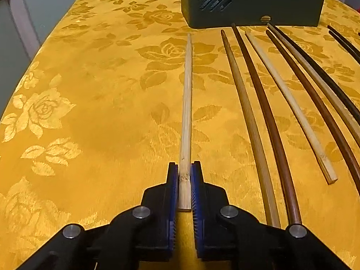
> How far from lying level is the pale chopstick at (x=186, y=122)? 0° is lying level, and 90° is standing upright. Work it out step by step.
Ends: lower (x=183, y=212); upper (x=189, y=33)
Axis, upper to lower (right, down, forward): [-0.05, 0.79, -0.61]
Up: [-0.05, -0.61, -0.79]
Result: 0°
